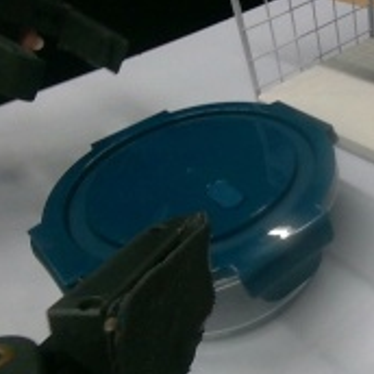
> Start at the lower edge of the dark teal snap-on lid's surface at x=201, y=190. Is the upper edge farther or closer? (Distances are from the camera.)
Farther.
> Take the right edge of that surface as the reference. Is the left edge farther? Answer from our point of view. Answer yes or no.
Yes.
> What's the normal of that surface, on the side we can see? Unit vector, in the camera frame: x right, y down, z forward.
(-0.32, -0.76, -0.56)
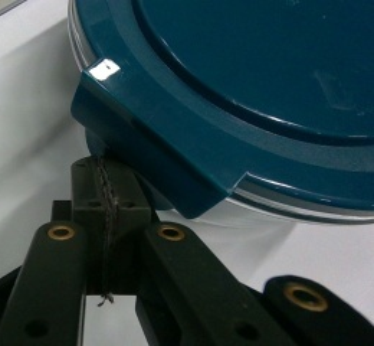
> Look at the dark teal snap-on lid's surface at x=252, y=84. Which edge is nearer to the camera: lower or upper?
The lower edge.
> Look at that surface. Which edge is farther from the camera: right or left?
The right edge.
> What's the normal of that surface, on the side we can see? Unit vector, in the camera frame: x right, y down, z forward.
(0.36, -0.40, -0.84)
